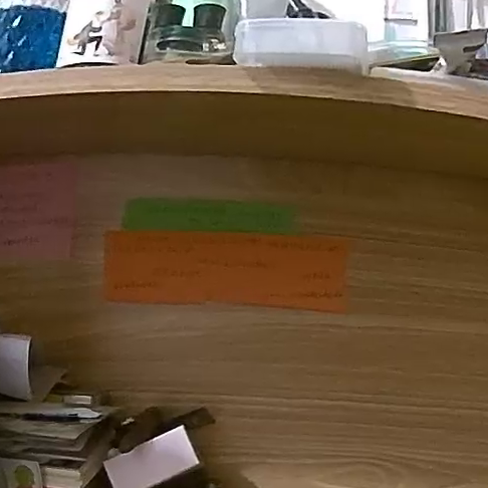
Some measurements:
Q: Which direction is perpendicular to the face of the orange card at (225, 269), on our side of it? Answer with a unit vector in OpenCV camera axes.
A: (-0.04, -0.02, -1.00)
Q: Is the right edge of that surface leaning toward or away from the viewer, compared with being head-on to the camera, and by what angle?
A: toward by 4°
